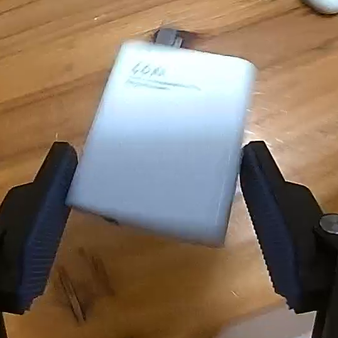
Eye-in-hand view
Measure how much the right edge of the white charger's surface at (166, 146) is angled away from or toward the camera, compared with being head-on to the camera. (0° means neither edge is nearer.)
2° toward the camera
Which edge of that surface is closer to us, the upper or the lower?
The lower edge
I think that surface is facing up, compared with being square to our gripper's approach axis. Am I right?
Yes
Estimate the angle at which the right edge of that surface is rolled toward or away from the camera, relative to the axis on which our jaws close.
4° toward the camera
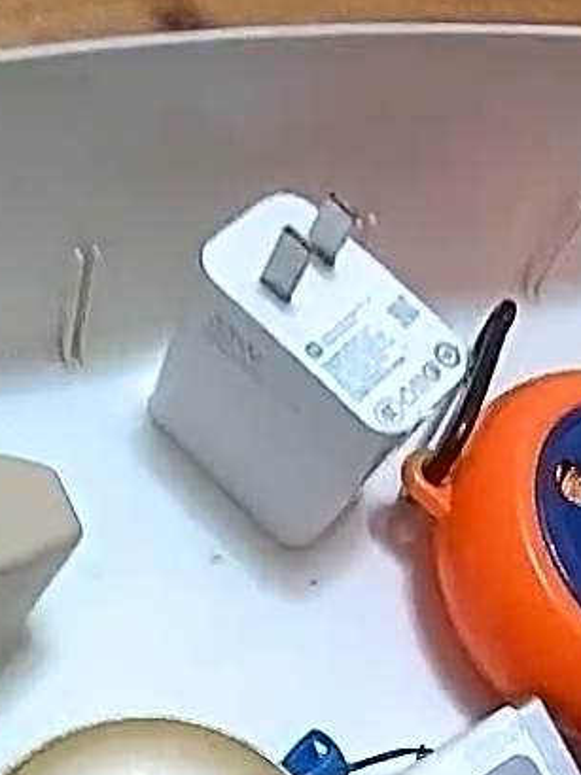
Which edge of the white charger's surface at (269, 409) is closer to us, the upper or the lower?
The upper edge
